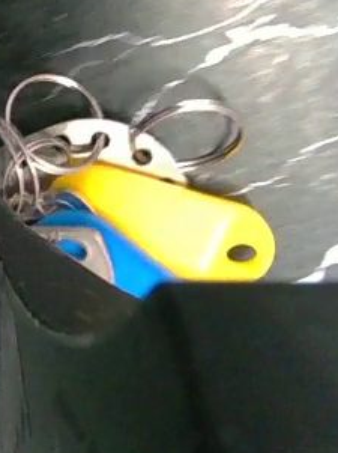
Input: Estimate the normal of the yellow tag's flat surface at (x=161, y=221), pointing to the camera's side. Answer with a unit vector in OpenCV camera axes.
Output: (0.02, 0.27, -0.96)
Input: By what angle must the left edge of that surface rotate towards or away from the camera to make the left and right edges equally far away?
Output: turn it 1 deg away from the camera
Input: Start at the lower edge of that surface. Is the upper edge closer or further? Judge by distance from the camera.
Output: closer
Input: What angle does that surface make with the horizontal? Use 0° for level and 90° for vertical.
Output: 9 deg
